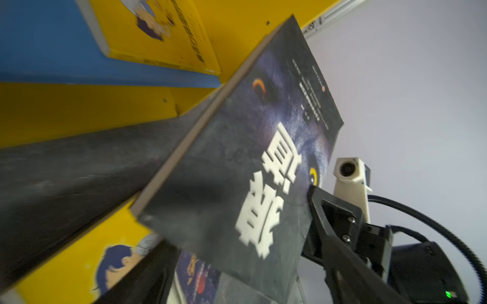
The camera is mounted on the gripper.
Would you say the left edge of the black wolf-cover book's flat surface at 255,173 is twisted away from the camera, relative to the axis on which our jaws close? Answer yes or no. No
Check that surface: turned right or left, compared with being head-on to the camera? Right
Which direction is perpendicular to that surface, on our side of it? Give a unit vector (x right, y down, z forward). [0.67, -0.07, -0.74]
